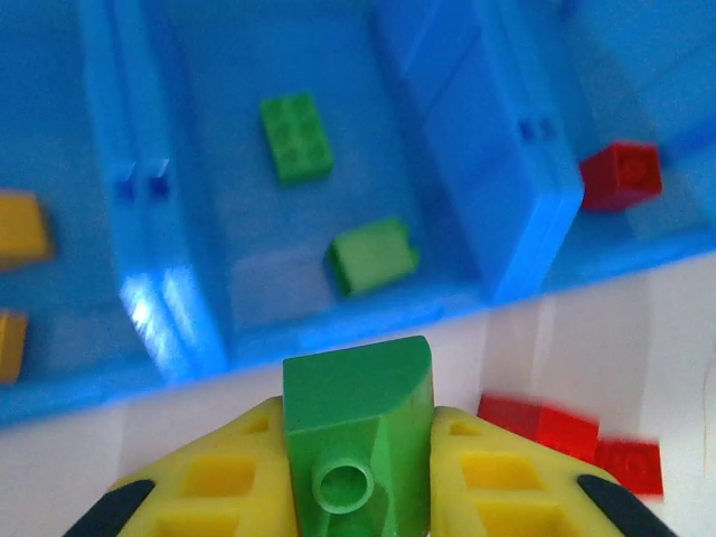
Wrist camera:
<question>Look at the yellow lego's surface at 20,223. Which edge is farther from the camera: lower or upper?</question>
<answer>Upper.</answer>
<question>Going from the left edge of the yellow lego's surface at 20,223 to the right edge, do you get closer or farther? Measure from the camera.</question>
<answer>Farther.</answer>
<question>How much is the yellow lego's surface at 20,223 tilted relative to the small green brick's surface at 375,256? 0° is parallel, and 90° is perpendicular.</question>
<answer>51 degrees.</answer>
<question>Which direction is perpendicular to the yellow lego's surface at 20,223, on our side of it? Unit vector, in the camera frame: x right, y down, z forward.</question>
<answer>x=0.86, y=-0.26, z=-0.43</answer>
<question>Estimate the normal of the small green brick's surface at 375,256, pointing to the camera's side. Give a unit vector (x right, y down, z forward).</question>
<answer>x=0.18, y=-0.22, z=-0.96</answer>
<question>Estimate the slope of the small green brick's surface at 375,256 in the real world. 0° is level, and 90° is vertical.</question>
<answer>2 degrees.</answer>
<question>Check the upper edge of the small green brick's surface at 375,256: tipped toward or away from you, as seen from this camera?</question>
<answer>Away.</answer>
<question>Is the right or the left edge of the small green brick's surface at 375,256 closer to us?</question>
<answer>Left.</answer>
